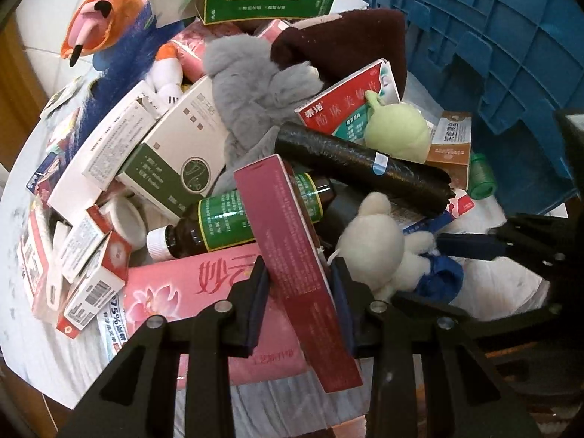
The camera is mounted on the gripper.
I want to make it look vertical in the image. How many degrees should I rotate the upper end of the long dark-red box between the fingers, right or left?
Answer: Turn it right by 21 degrees
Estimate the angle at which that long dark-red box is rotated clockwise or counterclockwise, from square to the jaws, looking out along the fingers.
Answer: Counterclockwise by 21 degrees
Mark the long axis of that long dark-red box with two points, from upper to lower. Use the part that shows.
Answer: (255,160) and (343,392)
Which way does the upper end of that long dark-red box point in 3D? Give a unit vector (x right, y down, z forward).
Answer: (-0.33, -0.94, -0.03)
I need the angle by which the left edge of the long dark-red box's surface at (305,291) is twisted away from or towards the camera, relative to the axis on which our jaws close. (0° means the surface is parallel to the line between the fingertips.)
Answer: Away by 8 degrees
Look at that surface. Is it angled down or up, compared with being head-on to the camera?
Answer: Down
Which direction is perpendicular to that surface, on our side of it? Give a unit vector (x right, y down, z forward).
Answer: (-0.16, 0.09, -0.98)
